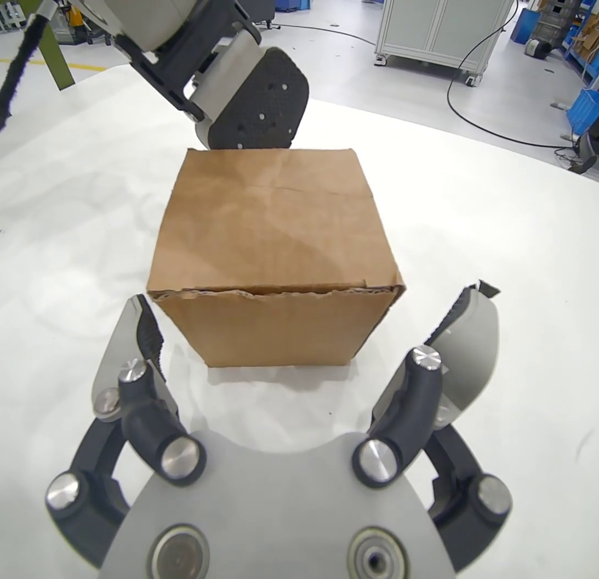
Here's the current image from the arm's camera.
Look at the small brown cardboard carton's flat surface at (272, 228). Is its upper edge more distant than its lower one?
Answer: Yes
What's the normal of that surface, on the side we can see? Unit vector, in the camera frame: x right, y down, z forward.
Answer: x=0.03, y=-0.50, z=-0.86
